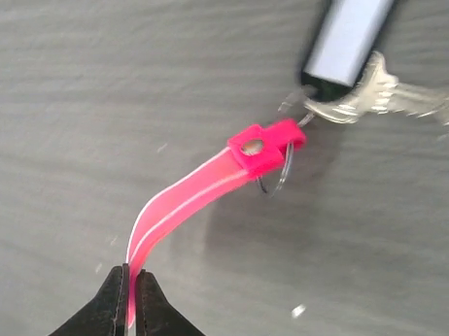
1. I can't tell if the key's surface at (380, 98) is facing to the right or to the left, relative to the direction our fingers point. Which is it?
left
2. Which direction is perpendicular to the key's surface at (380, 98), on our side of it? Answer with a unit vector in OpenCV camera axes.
(-0.39, 0.14, -0.91)
